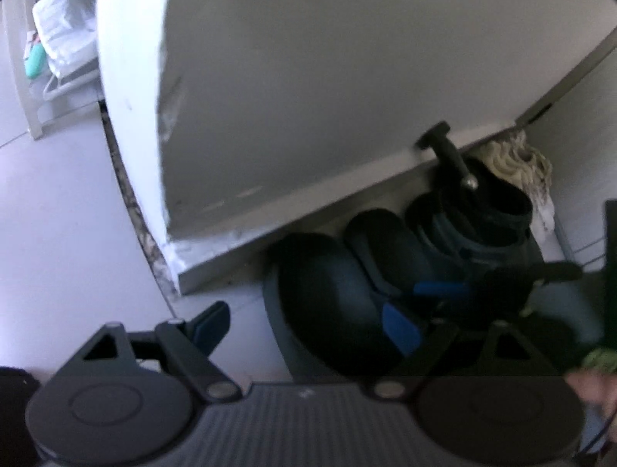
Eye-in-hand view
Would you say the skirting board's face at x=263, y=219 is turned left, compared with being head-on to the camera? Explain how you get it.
Normal (right, down, forward): x=0.54, y=-0.09, z=-0.84
Result: No.
